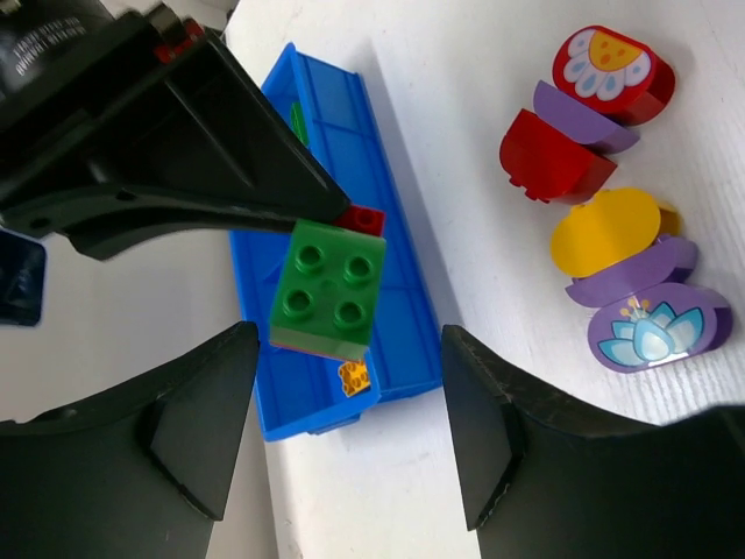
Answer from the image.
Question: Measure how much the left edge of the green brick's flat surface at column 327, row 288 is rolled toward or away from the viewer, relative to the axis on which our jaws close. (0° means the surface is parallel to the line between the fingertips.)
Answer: toward by 5 degrees

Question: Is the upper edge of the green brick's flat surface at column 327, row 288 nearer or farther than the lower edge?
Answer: farther

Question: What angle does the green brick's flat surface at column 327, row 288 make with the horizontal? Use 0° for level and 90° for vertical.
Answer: 58 degrees

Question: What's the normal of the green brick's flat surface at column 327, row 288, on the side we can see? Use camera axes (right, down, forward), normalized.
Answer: x=0.10, y=-0.32, z=-0.94

